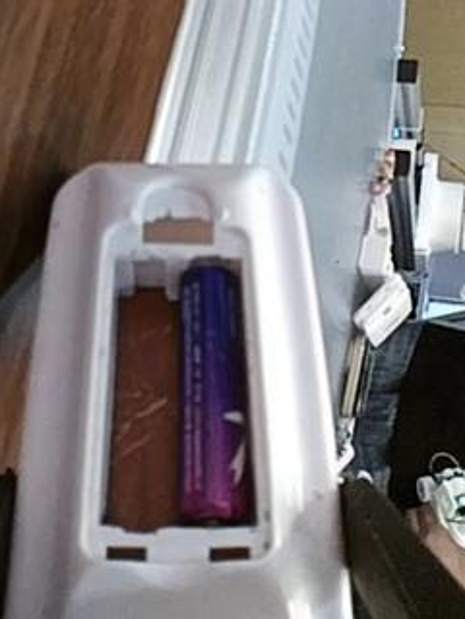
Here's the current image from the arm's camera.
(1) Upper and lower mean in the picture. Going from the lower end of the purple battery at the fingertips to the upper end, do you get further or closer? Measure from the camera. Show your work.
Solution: Ends: upper (x=215, y=267); lower (x=213, y=523)
Axis, lower to upper (right, down, forward): (-0.02, -0.86, 0.51)
Result: further
